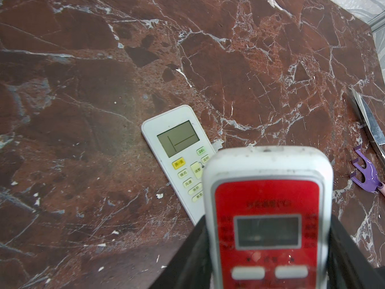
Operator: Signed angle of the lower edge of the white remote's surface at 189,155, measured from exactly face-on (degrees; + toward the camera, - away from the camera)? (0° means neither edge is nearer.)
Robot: 6
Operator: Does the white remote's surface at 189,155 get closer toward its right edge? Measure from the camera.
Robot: no
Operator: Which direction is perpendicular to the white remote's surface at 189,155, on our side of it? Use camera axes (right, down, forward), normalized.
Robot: x=0.23, y=-0.15, z=-0.96
